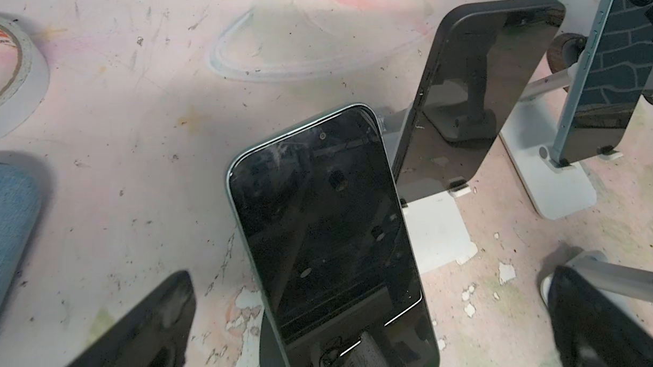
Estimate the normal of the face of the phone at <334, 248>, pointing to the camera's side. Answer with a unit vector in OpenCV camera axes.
x=0.37, y=0.23, z=-0.90
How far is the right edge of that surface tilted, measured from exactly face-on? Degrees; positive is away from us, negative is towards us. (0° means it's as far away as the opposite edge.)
25
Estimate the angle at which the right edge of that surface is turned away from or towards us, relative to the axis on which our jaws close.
away by 28 deg
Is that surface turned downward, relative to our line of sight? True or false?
true
